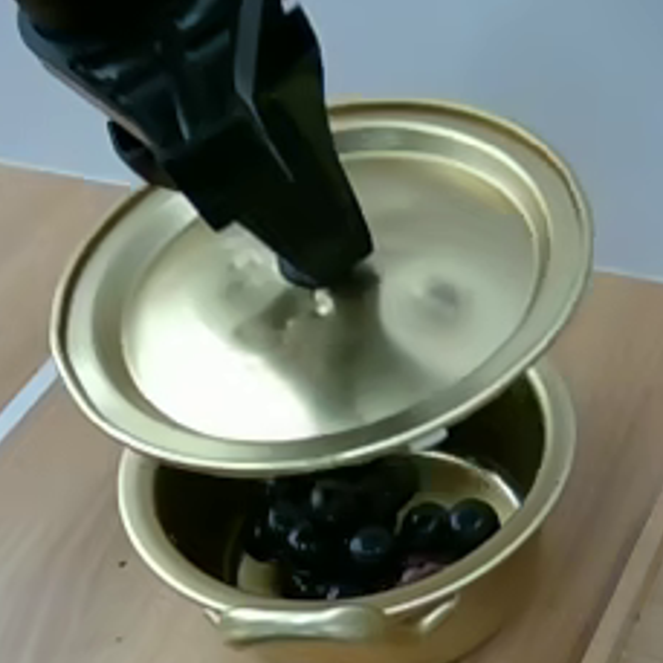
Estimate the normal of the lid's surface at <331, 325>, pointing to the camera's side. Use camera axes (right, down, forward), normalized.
(-0.25, -0.70, -0.66)
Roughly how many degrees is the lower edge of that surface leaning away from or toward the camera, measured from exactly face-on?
Toward by 47°
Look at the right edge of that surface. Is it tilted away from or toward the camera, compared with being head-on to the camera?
Toward
